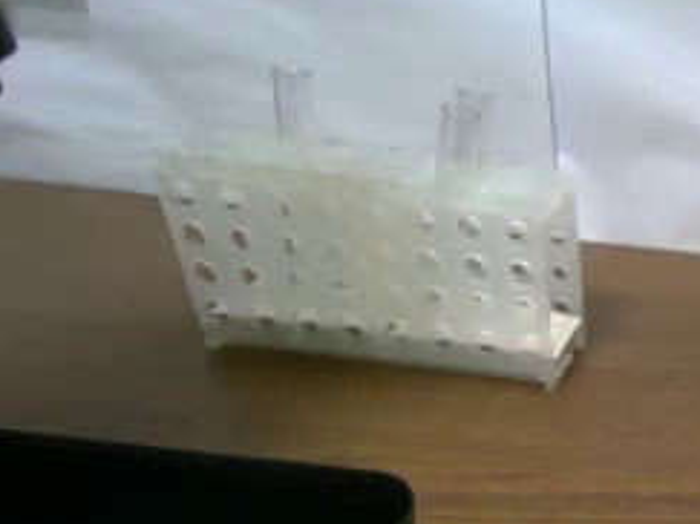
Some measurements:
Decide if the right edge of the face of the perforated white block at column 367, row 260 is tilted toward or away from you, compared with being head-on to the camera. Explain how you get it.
Normal (right, down, forward): x=-0.47, y=0.38, z=-0.79
Result: Toward

